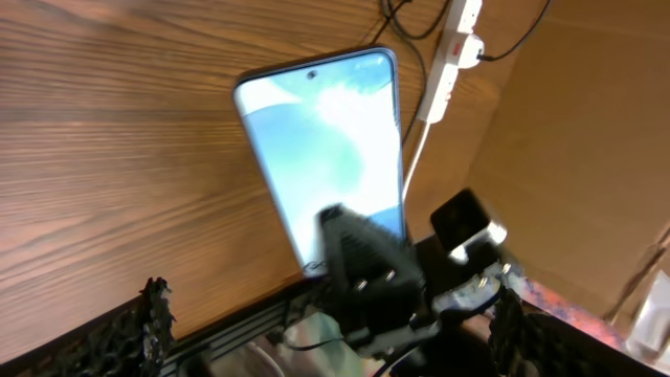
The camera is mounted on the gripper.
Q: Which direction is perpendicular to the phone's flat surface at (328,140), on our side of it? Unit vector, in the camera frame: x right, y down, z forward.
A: [0.16, 0.65, -0.74]
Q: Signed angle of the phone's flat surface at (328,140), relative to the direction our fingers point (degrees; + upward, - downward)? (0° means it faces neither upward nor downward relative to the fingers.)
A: -15
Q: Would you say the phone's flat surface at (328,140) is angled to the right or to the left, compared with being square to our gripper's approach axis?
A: Right
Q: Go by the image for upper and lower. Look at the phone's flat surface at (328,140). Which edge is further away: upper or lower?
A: Lower
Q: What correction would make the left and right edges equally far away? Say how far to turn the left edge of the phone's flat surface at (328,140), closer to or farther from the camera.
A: Turn it 10° farther from the camera
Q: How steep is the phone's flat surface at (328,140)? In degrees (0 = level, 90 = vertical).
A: 36°
